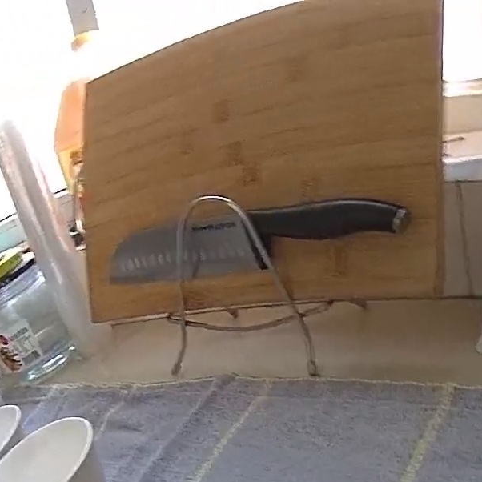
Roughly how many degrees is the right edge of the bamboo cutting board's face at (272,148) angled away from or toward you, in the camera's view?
toward by 34 degrees

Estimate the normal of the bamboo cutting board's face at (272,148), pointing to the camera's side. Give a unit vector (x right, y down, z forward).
(-0.59, 0.01, -0.81)

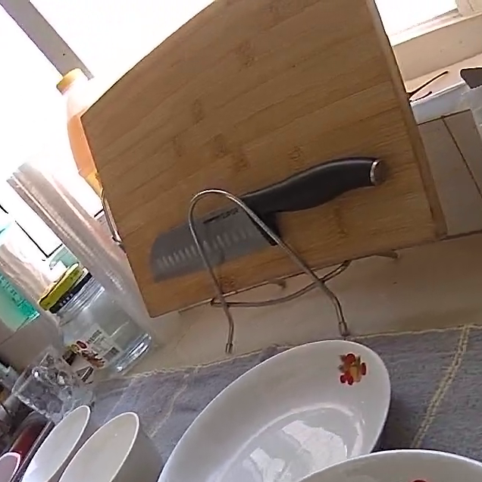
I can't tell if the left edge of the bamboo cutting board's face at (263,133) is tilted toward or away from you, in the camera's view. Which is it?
away

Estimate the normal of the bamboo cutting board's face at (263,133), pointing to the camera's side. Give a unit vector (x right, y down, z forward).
(-0.70, 0.23, -0.68)

